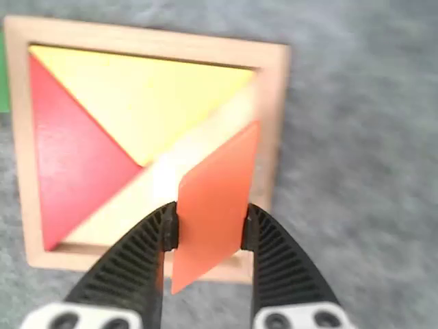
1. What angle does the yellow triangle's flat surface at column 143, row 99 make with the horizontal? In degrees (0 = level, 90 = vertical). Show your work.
Normal (right, down, forward): [0.04, 0.31, -0.95]
Up: [0.07, 0.29, -0.95]
Result: 2°
